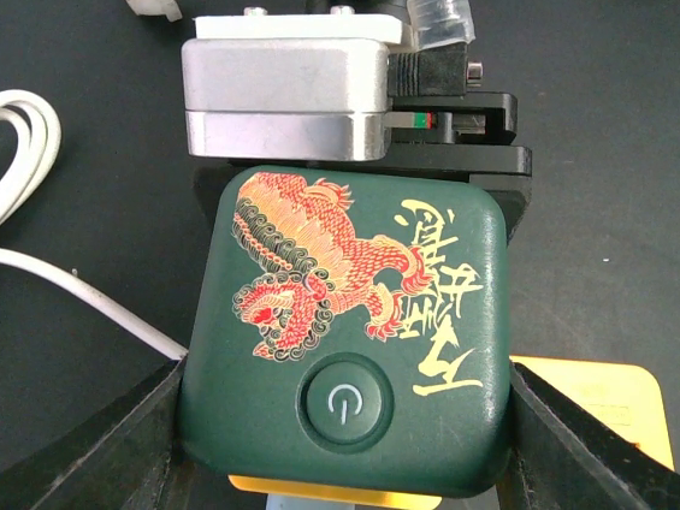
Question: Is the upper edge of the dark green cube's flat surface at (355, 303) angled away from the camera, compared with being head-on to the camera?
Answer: Yes.

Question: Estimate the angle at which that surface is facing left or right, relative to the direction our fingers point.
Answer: 0 deg.

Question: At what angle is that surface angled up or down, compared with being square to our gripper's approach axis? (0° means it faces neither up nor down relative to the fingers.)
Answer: Up by 44 deg.

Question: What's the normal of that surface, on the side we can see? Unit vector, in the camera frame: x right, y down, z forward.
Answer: x=-0.02, y=-0.26, z=-0.97

